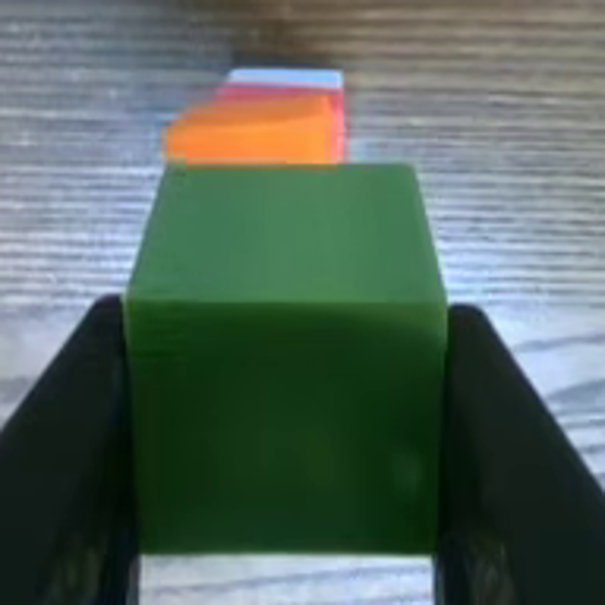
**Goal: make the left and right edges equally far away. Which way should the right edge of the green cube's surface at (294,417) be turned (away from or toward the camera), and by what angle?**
0 deg

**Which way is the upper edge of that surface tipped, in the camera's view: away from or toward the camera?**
Toward the camera

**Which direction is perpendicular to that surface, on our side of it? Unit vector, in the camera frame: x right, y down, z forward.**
x=0.00, y=0.35, z=-0.94

